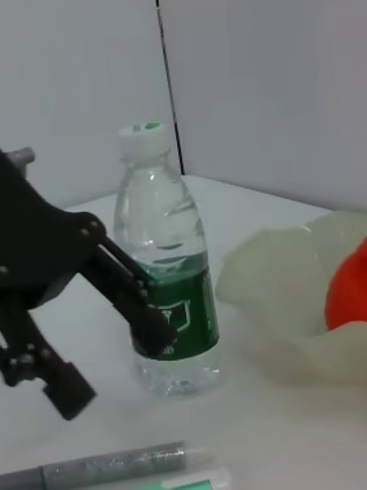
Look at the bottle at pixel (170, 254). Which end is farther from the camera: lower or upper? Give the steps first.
Ends: upper (135, 125); lower (207, 390)
Axis, lower to upper (right, down, forward): [-0.25, -0.95, -0.21]
Result: the lower end

